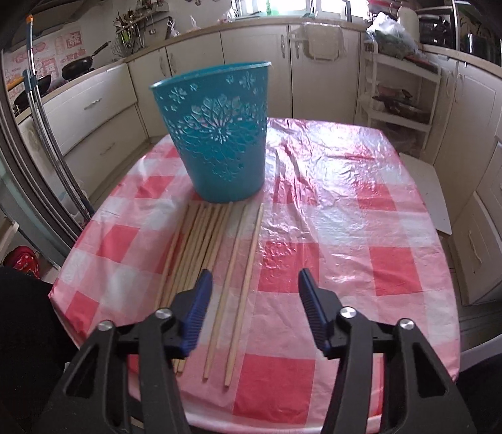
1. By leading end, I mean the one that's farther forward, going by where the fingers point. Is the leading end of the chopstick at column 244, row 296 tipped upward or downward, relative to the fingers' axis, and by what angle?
Up by 33°
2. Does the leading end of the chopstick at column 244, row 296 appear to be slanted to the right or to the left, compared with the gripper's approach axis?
Right
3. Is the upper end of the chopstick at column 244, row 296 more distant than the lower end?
Yes
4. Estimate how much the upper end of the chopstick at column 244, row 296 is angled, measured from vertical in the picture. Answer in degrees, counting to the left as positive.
-11
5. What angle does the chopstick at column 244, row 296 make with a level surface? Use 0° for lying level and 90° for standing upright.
1°
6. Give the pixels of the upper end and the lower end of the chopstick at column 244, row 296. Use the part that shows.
column 262, row 203 and column 226, row 386
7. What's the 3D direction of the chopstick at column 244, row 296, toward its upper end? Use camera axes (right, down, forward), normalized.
x=0.16, y=-0.71, z=0.68
